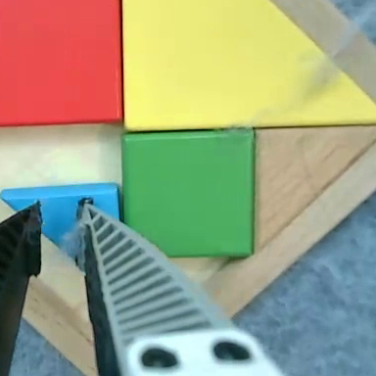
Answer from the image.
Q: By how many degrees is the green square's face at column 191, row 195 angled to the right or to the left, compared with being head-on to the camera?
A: 11 degrees to the right
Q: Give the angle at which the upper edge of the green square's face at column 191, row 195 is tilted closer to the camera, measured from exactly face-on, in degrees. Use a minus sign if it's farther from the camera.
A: 16
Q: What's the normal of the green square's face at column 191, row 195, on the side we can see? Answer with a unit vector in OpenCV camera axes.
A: (0.18, 0.26, -0.95)
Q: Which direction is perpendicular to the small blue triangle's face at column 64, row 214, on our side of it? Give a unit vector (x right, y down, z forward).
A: (0.11, 0.36, -0.93)
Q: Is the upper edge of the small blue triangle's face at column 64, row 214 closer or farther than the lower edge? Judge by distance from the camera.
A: Closer
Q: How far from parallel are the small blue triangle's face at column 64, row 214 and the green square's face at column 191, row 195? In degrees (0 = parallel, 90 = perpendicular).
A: 7 degrees
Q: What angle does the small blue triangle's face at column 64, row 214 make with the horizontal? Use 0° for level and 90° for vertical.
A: 9 degrees
